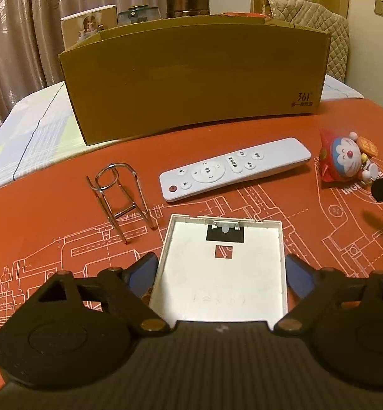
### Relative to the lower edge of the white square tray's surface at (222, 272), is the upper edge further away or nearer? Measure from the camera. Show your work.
Normal (right, down, forward): x=-0.10, y=-0.66, z=-0.74
Result: Further away

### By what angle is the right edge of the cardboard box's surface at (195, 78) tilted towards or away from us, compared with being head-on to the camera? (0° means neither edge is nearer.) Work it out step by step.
Normal (right, down, forward): x=0.18, y=0.75, z=-0.64
Result: Away by 11 degrees

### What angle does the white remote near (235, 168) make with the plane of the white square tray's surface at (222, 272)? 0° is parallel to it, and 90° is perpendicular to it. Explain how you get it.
Ends: right (308, 147); left (161, 190)
Axis, left to right (right, down, forward): x=0.95, y=-0.30, z=0.03
Other normal: x=-0.10, y=-0.66, z=-0.74
Result: 5 degrees

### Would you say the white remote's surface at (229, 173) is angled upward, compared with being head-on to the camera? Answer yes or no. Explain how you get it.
Normal (right, down, forward): x=-0.17, y=-0.60, z=-0.78
Result: Yes

